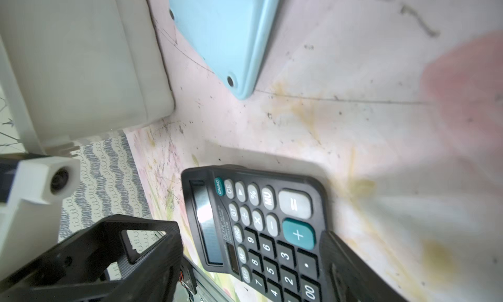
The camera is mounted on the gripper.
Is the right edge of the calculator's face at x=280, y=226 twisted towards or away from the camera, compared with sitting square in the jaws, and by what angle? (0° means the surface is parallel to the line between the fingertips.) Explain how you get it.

Normal (right, down, forward): x=-0.60, y=0.27, z=-0.75
Line between the fingertips: x=1.00, y=0.01, z=0.01
Result: Towards the camera by 37 degrees.

